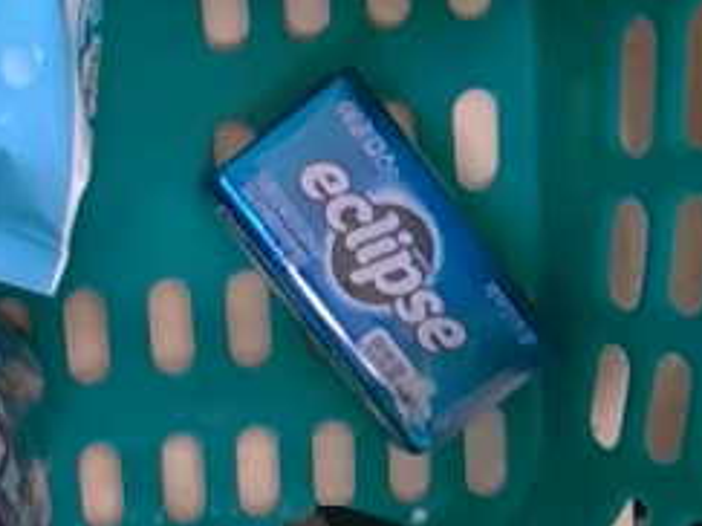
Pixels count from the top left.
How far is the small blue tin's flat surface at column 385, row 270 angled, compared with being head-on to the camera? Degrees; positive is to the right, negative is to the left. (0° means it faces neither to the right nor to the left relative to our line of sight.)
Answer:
15
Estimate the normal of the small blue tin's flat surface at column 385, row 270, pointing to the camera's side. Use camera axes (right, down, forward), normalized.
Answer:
[0.23, 0.03, -0.97]
